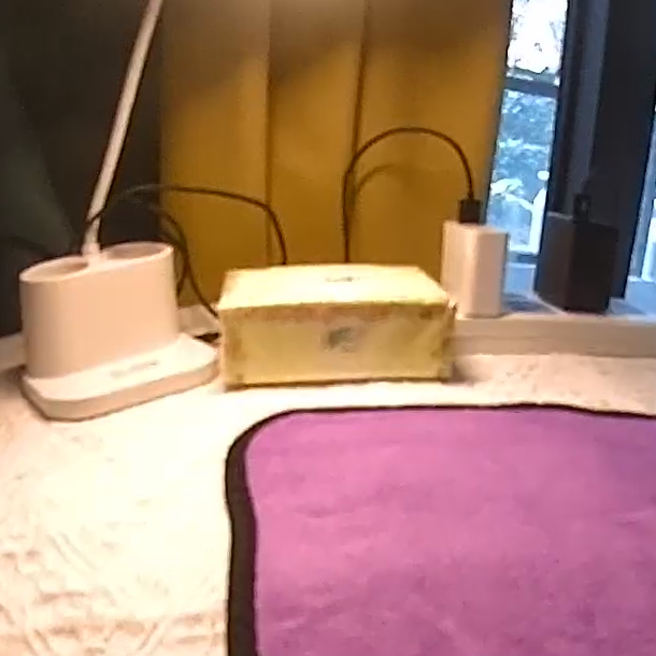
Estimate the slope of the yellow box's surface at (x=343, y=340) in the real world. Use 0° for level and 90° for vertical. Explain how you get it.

Normal (right, down, forward): [0.10, 0.26, -0.96]
Up: [0.00, -0.96, -0.29]
Result: 89 deg

